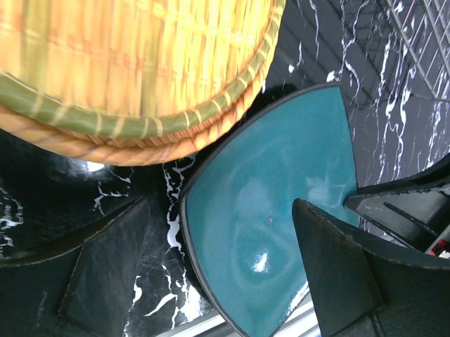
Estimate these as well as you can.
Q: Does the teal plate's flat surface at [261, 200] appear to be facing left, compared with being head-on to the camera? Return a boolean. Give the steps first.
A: Normal (right, down, forward): (0.56, 0.20, -0.80)
Result: False
